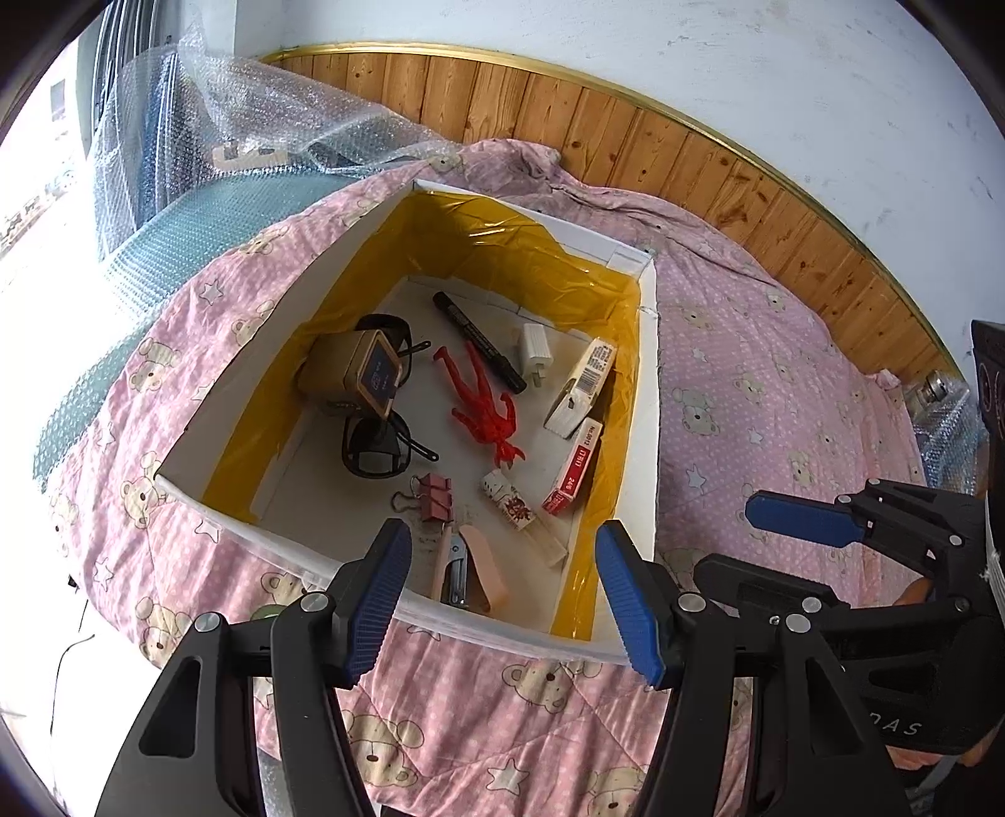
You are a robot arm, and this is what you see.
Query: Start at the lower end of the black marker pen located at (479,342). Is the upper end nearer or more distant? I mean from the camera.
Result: more distant
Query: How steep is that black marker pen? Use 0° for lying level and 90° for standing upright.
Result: 2 degrees
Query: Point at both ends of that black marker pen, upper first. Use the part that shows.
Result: (435,293) and (523,392)
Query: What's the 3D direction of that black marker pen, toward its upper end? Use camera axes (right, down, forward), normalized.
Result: (-0.61, -0.74, 0.30)
